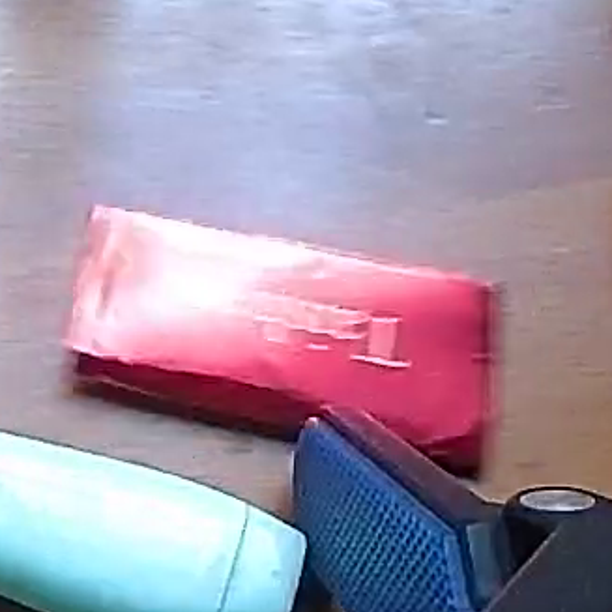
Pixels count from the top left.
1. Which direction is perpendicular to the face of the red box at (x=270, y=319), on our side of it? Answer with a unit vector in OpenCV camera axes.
x=0.19, y=-0.53, z=-0.82
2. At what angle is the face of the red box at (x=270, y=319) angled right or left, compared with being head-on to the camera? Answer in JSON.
{"direction": "right", "degrees": 12}
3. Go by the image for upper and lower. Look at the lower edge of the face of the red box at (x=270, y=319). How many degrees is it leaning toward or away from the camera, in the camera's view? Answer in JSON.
{"direction": "toward", "degrees": 32}
